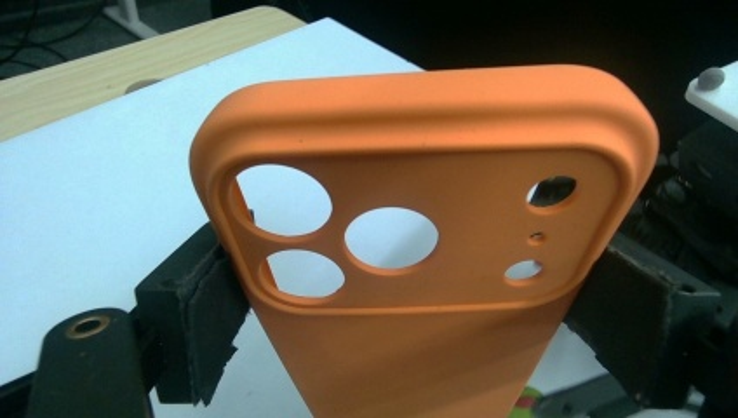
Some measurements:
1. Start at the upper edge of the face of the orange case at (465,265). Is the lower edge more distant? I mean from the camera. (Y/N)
Y
